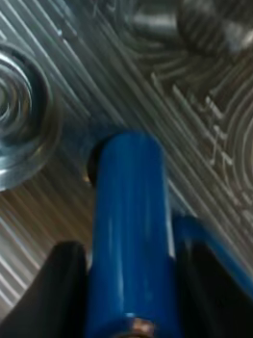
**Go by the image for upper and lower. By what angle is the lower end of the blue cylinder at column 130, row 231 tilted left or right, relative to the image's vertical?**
3° right.

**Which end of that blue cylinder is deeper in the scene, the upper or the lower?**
The upper end.

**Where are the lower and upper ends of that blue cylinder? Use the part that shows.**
column 137, row 337 and column 124, row 132

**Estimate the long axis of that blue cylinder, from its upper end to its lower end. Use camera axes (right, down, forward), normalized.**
x=0.02, y=0.44, z=-0.90

